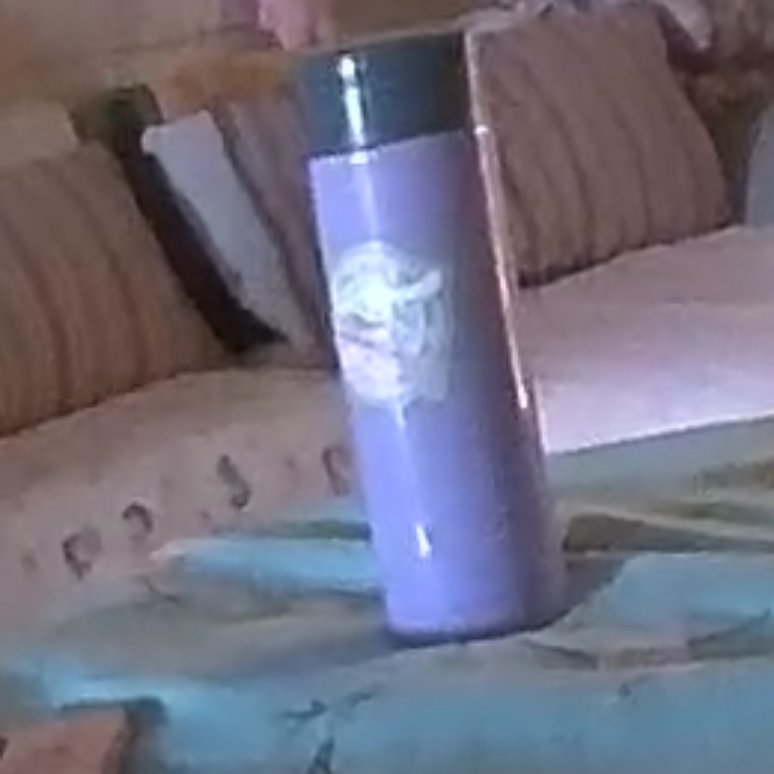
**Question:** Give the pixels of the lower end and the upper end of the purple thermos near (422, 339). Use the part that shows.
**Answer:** (483, 641) and (374, 36)

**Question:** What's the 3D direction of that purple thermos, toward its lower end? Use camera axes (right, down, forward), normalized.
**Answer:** x=0.20, y=0.97, z=0.12

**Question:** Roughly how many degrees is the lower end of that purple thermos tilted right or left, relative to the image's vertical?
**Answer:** 10° right.

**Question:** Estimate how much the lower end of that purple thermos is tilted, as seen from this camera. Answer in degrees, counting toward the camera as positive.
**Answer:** -6

